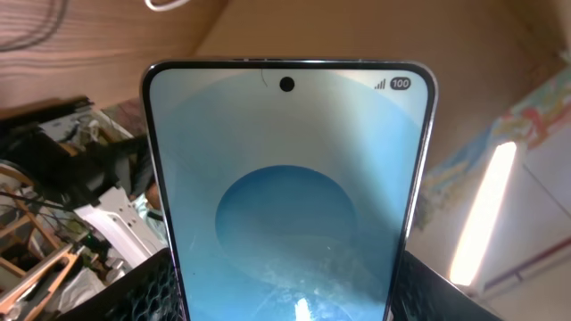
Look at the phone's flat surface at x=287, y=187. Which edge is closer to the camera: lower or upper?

upper

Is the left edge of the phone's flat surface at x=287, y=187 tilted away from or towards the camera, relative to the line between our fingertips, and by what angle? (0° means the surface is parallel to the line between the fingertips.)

away by 2 degrees

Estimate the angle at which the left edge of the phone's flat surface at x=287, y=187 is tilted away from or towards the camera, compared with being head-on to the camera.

away by 1 degree

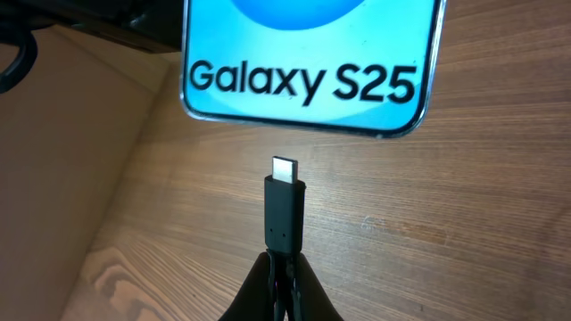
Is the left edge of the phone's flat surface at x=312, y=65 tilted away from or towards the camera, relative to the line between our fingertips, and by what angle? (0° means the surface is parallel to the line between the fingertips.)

away by 19 degrees

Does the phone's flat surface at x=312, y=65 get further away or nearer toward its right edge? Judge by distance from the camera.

nearer

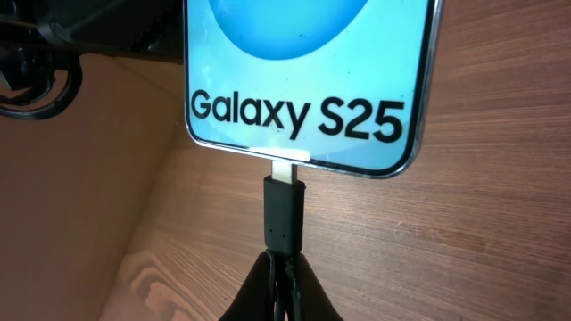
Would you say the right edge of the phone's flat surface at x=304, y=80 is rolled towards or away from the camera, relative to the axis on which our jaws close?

towards

